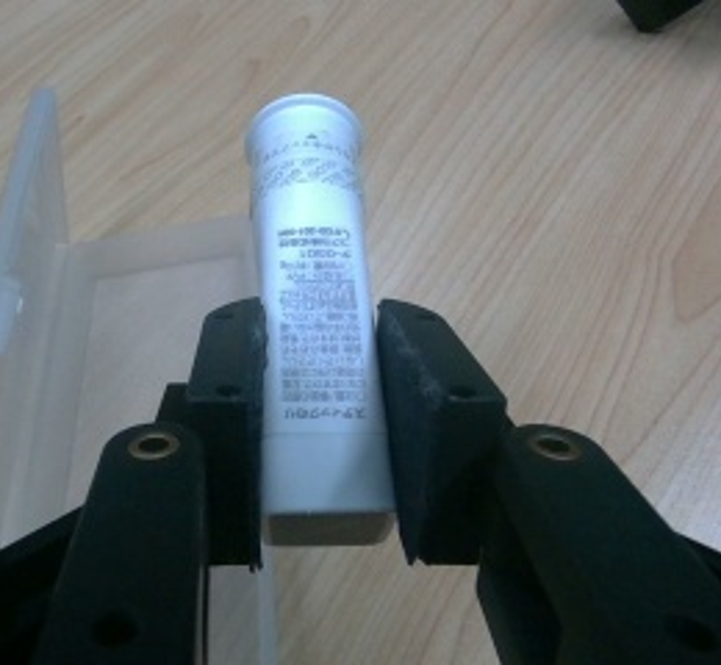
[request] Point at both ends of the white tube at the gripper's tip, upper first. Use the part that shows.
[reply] (x=296, y=95) and (x=336, y=543)
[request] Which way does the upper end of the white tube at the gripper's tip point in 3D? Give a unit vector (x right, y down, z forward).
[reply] [-0.11, -0.90, 0.42]
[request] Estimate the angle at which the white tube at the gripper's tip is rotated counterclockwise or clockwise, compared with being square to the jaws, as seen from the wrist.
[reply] 3 deg counterclockwise.
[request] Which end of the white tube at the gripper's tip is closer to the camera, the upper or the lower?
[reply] The lower end.
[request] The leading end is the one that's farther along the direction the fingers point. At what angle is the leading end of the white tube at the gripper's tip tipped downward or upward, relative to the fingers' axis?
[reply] 47 deg upward.
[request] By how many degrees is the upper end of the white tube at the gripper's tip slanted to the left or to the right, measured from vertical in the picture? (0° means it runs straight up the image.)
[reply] 5 deg to the left.
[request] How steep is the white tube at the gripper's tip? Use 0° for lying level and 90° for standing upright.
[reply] 7 deg.
